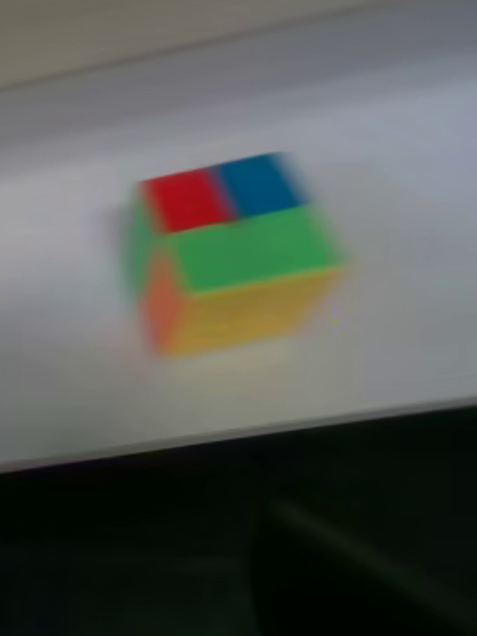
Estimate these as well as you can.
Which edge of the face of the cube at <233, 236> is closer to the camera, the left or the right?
left
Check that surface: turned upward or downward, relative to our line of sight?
up
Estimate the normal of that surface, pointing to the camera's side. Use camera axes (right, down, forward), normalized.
(0.26, -0.46, -0.85)
